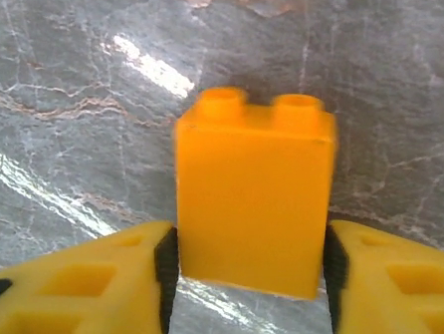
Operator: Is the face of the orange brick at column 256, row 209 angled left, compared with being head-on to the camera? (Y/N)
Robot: Y
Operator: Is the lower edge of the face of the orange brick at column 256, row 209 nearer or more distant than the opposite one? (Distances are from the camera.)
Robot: more distant
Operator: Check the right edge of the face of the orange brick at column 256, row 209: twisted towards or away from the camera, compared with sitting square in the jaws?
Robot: towards
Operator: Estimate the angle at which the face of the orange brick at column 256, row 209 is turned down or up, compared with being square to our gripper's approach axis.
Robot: 9 degrees up
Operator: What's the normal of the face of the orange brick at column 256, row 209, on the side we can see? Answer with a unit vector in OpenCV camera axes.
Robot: [-0.25, 0.46, -0.85]
